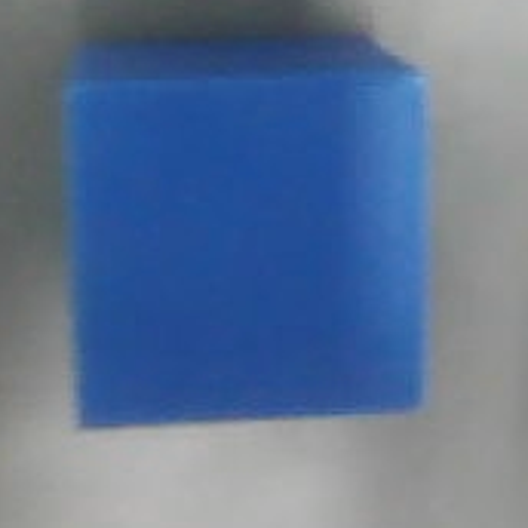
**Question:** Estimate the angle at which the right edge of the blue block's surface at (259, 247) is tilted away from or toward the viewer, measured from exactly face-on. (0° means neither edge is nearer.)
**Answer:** 7 degrees away

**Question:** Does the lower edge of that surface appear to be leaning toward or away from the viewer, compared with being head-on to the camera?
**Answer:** away

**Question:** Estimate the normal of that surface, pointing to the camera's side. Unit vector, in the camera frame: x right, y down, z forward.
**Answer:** x=0.12, y=0.20, z=-0.97

